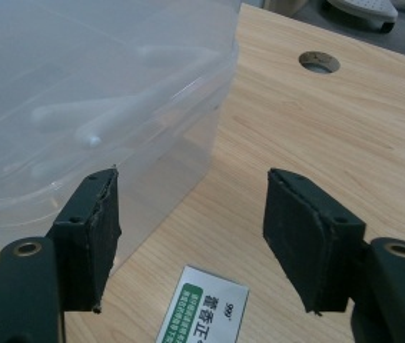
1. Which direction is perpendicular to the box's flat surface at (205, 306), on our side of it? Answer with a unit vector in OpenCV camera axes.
[0.12, -0.63, -0.77]
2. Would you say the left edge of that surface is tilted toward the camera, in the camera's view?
Yes.
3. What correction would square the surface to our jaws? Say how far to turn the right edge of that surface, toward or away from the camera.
Turn it toward the camera by 1 degree.
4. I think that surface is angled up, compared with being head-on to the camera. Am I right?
Yes.
